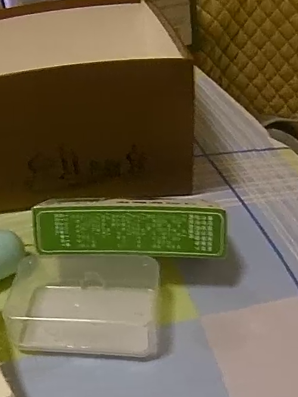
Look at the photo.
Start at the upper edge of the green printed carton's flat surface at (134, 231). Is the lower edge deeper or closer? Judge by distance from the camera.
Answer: deeper
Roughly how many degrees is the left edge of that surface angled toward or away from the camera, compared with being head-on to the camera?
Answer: away from the camera by 2 deg
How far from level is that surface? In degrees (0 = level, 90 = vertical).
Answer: 57 deg
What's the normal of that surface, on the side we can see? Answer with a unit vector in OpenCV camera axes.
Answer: (0.00, 0.07, -1.00)
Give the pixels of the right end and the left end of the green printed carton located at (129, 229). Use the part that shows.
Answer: (226, 237) and (31, 224)
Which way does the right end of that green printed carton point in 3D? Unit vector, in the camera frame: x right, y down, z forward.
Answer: (1.00, 0.06, 0.01)
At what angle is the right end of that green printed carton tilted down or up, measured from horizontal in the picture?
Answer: down by 4 deg
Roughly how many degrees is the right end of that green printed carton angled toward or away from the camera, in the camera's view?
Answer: toward the camera by 2 deg
